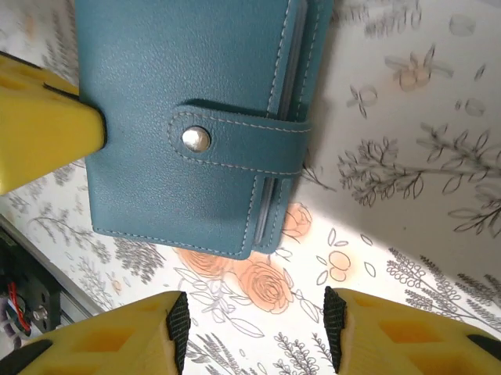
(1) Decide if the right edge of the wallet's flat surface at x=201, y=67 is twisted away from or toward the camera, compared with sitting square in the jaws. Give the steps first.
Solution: Normal (right, down, forward): [-0.17, 0.38, -0.91]
Line between the fingertips: [1.00, -0.02, -0.01]
Result: toward the camera
